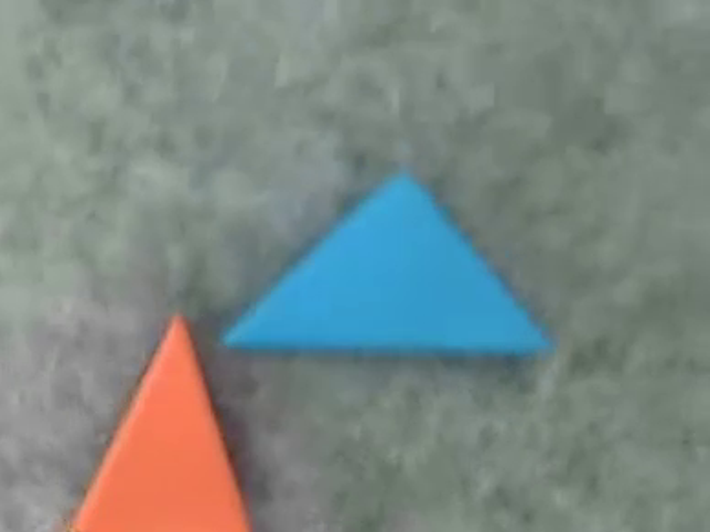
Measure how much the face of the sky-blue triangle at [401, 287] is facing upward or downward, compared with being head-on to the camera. Downward by 4 degrees
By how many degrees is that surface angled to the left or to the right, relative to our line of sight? To the right by 17 degrees
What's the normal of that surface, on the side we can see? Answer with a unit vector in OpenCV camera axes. [0.25, 0.04, -0.97]
